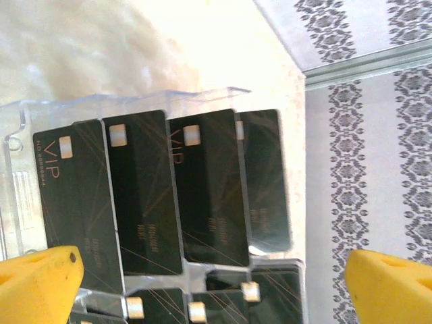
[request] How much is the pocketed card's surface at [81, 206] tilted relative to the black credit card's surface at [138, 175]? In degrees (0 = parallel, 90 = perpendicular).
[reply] 20 degrees
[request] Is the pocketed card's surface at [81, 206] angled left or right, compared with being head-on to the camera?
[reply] left
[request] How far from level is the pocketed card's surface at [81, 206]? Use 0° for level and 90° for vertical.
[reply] 77 degrees
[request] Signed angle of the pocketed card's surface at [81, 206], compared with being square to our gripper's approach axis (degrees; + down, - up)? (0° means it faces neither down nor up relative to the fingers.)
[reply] -23
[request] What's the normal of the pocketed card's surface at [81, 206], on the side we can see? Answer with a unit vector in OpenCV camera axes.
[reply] x=-0.37, y=0.03, z=-0.93
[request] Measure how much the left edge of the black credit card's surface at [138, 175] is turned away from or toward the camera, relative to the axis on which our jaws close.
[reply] 3 degrees away
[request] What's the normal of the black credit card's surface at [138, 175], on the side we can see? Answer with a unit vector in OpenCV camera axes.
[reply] x=-0.04, y=0.05, z=-1.00
